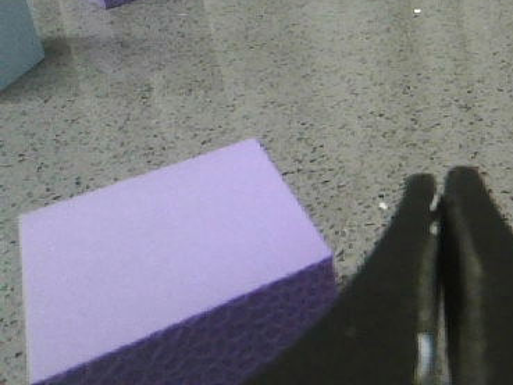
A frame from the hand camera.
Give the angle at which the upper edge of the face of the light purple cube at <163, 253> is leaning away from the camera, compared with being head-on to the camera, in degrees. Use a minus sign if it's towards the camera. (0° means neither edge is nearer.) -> 53
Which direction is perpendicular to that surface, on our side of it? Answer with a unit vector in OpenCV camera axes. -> [-0.18, -0.82, -0.55]
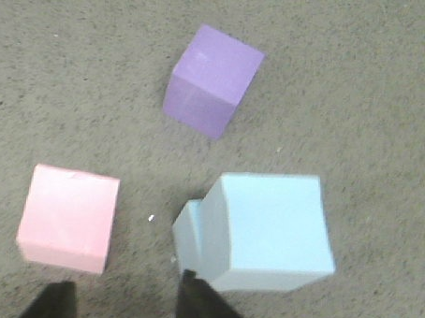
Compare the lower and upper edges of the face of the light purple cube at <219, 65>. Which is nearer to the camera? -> lower
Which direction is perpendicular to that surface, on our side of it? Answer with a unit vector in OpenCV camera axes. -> [0.26, -0.44, -0.86]
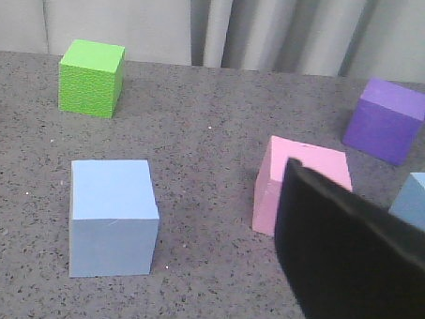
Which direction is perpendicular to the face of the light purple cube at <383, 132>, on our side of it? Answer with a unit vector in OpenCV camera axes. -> [-0.46, 0.50, -0.73]
